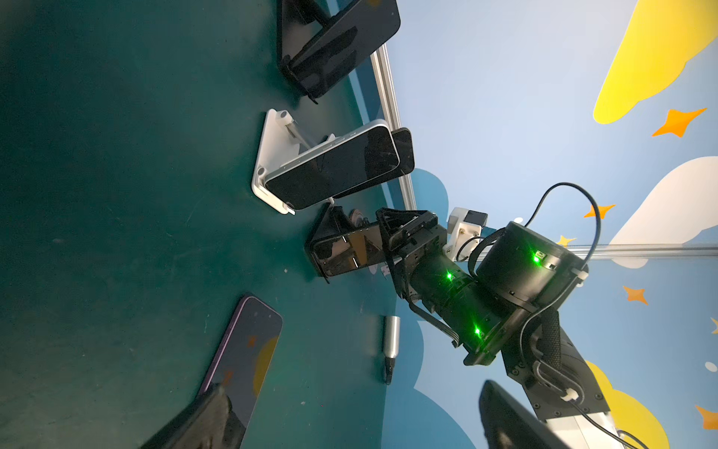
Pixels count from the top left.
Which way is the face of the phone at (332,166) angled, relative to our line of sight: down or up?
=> down
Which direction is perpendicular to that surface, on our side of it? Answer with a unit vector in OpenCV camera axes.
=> (0.18, 0.84, -0.51)
